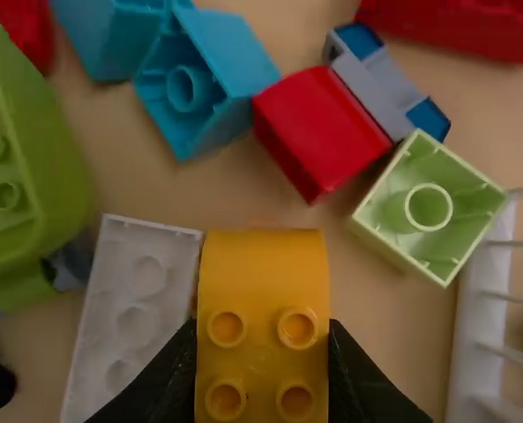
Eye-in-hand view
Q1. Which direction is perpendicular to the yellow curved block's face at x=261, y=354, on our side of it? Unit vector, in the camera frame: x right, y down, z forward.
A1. (0.01, -0.13, -0.99)

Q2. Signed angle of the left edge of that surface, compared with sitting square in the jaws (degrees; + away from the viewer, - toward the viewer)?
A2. 0

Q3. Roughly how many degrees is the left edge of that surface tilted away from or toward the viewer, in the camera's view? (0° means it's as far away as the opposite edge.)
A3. 0°

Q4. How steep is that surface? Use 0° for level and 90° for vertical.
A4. 4°

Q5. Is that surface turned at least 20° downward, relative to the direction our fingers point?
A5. no

